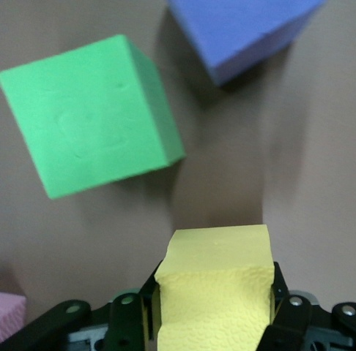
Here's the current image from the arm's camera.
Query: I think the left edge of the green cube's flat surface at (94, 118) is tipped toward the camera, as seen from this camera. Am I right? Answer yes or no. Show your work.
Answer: Normal (right, down, forward): x=-0.16, y=0.17, z=-0.97
Result: no
